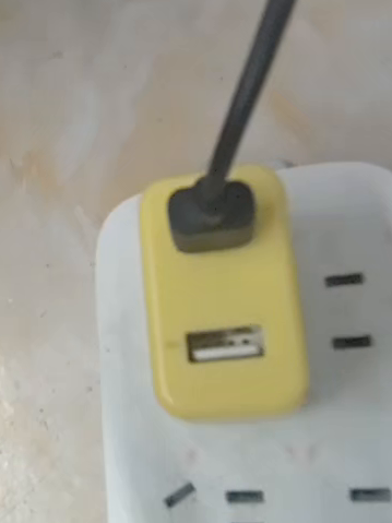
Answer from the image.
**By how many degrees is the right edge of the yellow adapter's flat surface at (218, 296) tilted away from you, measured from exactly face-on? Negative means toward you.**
-2

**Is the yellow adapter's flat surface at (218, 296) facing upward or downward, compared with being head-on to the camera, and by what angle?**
2° up

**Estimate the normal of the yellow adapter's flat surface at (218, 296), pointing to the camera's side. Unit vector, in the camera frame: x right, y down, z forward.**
[-0.07, -0.09, -0.99]

